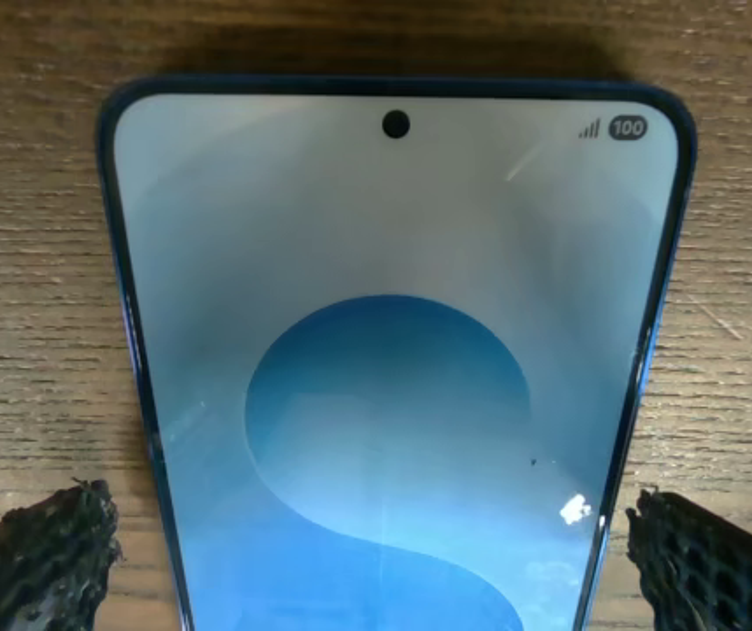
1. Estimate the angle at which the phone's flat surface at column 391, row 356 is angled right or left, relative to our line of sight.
Right by 2°.
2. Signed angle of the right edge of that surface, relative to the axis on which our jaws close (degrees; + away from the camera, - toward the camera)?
1
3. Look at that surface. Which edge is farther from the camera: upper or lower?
The lower edge.
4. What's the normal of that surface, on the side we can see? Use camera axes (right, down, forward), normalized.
[0.00, 0.41, -0.91]
